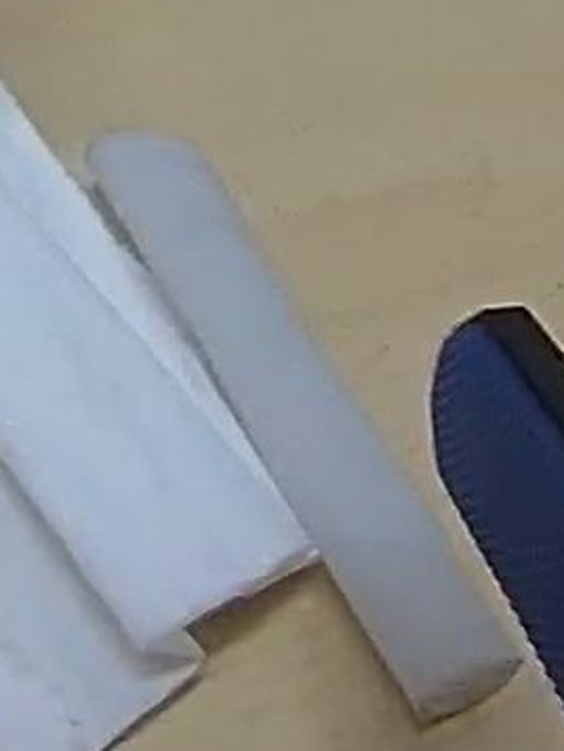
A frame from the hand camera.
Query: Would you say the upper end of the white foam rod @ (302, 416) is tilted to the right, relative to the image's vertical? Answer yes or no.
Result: no
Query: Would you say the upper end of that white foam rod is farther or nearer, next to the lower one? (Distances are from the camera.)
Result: farther
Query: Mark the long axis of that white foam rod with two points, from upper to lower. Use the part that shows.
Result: (118, 127) and (480, 702)
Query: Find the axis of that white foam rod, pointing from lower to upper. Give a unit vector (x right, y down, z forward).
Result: x=-0.49, y=-0.77, z=0.40
